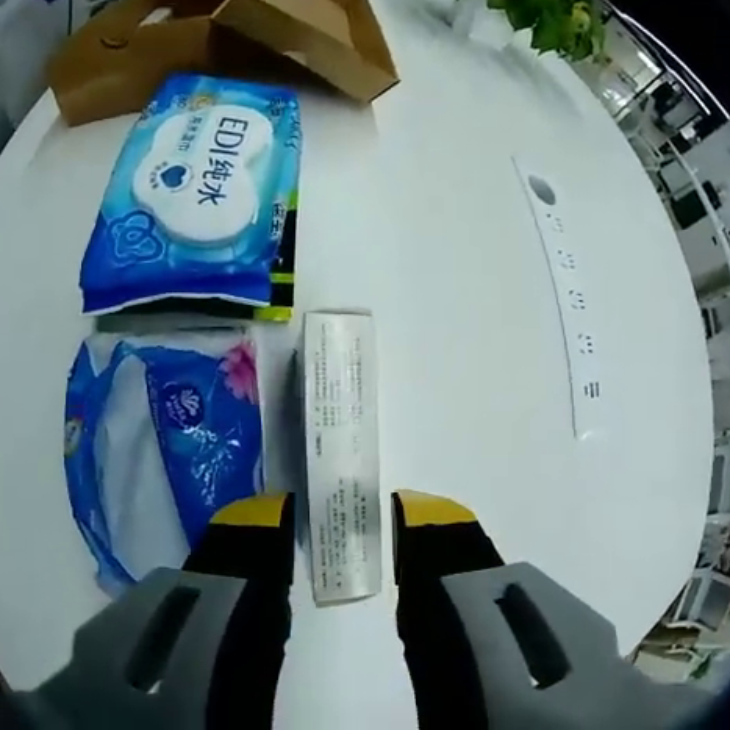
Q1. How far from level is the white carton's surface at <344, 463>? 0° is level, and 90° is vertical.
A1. 3 deg

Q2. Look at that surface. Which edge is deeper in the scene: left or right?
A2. the right edge

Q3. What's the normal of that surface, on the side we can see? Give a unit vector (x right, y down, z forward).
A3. [0.33, -0.17, -0.93]

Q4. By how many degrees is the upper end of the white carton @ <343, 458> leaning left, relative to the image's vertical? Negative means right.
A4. 1

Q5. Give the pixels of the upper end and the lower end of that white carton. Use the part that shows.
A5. <340, 311> and <345, 602>

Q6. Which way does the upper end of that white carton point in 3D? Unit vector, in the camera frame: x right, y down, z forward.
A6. [-0.03, -0.99, 0.17]

